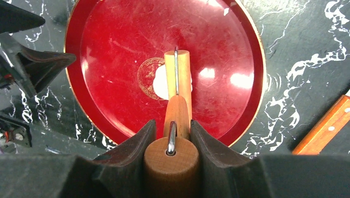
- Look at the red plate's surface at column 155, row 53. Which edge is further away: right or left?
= Left
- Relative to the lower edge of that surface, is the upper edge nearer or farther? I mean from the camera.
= Nearer
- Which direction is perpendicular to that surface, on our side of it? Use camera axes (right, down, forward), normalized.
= x=-0.24, y=0.42, z=-0.88
